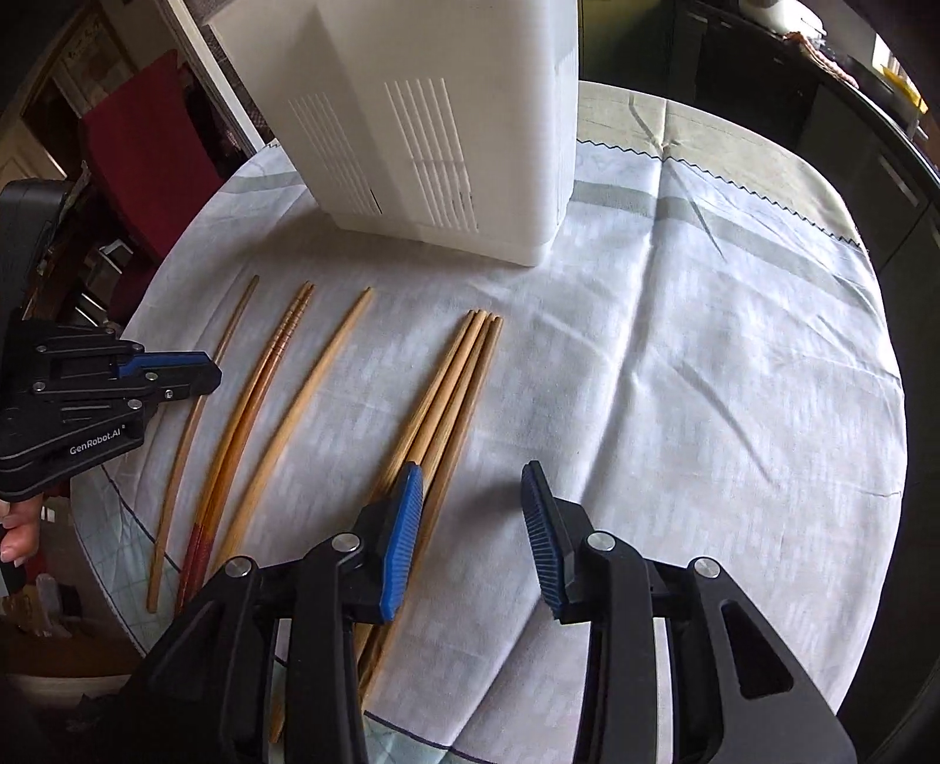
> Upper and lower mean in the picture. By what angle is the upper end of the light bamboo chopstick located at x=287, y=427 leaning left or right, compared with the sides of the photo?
28 degrees right
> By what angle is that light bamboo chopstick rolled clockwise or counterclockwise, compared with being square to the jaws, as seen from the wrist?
31 degrees clockwise
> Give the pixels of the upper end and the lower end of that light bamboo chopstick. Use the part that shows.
x=373, y=288 and x=220, y=572
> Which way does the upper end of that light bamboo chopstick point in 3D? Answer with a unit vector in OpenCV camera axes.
[0.45, -0.85, 0.27]
